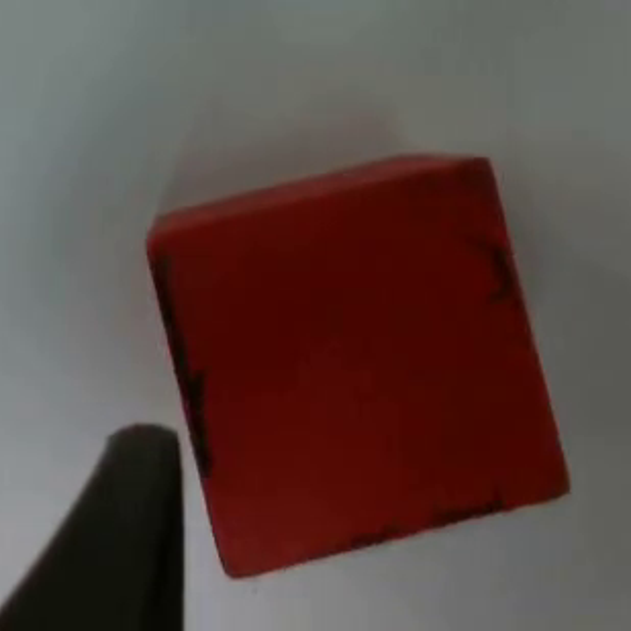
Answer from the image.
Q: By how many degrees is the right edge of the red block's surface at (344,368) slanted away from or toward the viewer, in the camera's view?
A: 7° away from the viewer.
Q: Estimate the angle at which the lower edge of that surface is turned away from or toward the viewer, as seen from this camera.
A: 6° away from the viewer.
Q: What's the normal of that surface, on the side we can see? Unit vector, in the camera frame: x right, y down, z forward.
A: x=0.10, y=0.06, z=-0.99
